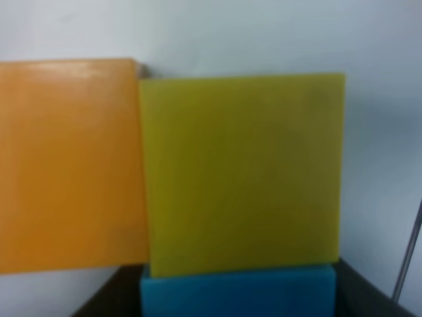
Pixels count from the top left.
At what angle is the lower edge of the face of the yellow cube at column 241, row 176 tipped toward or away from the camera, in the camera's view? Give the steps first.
Normal (right, down, forward): x=0.10, y=0.22, z=-0.97
Result: Away from the camera by 15 degrees.

